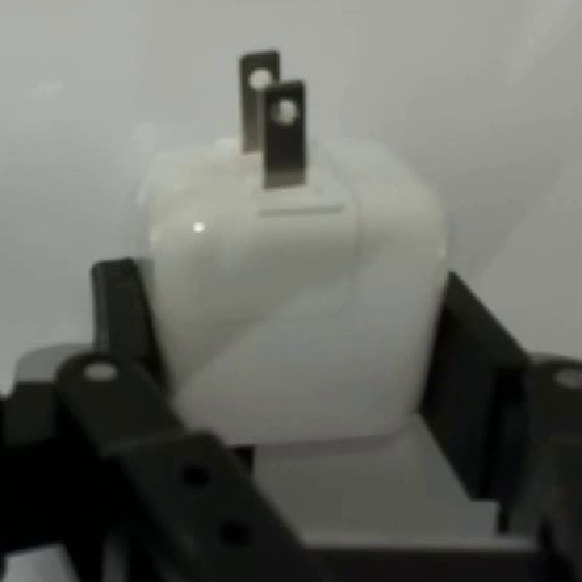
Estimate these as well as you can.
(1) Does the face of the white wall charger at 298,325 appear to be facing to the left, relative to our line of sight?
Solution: No
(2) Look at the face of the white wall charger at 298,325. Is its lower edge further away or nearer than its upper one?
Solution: Further away
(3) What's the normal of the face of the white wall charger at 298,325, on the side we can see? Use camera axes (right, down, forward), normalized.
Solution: x=0.20, y=0.53, z=-0.82
